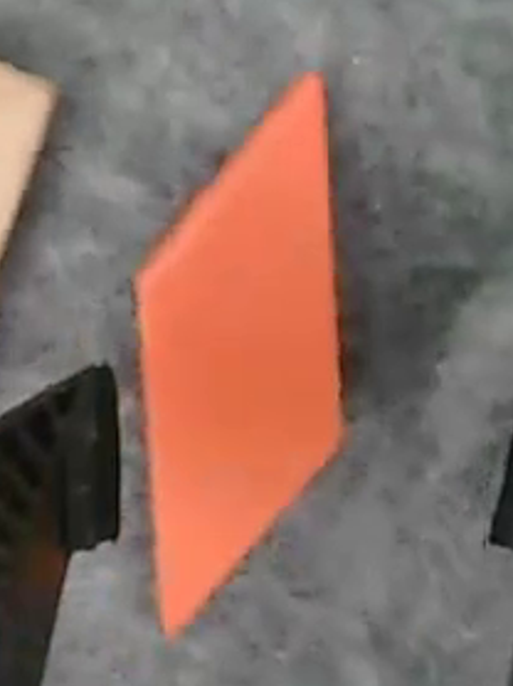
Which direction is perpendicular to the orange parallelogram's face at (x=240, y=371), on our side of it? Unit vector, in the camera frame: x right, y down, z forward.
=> x=0.28, y=0.23, z=-0.93
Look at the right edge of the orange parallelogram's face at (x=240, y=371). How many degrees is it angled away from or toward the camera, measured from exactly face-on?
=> 16° away
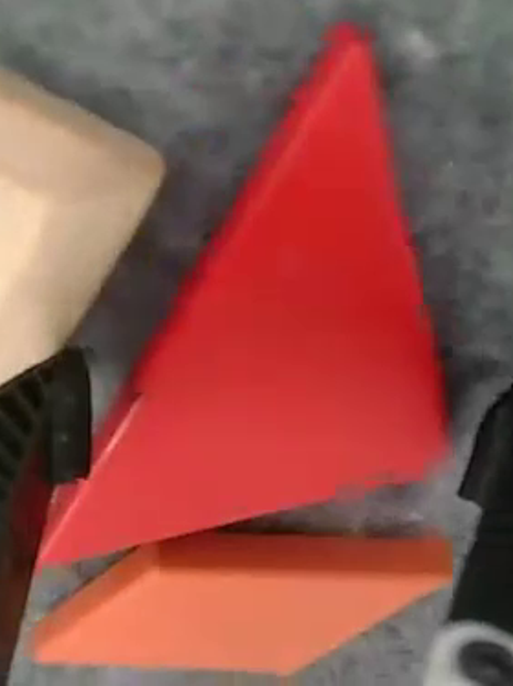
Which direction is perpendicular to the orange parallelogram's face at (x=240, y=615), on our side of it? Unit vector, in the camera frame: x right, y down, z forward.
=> x=0.10, y=0.63, z=-0.77
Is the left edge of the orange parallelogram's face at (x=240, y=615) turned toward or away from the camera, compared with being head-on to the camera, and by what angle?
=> 7° toward
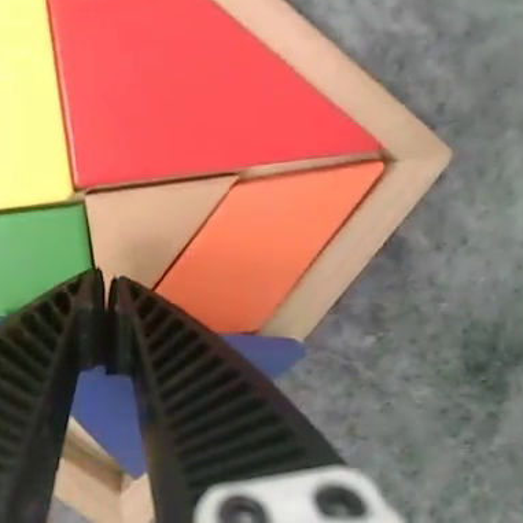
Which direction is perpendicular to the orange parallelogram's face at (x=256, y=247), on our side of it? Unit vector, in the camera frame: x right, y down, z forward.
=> x=0.23, y=0.27, z=-0.93
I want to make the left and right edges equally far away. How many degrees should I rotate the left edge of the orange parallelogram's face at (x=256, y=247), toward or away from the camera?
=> Turn it 13° away from the camera
